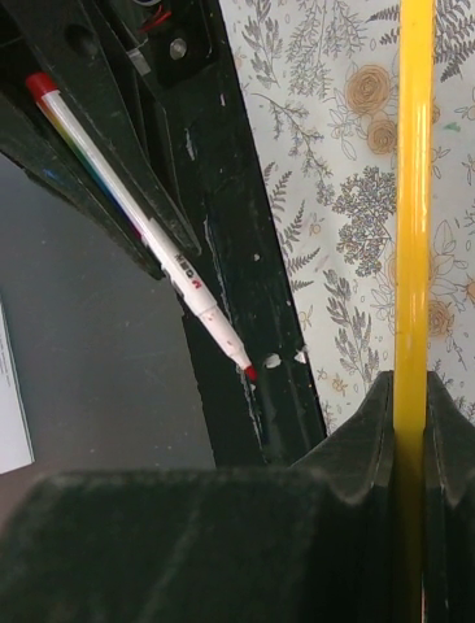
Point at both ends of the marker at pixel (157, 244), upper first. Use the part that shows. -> (30, 76) and (258, 377)
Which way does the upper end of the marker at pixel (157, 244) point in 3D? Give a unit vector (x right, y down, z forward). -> (-0.56, -0.81, -0.19)
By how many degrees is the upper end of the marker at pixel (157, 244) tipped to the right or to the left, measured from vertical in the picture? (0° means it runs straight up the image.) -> 37 degrees left.
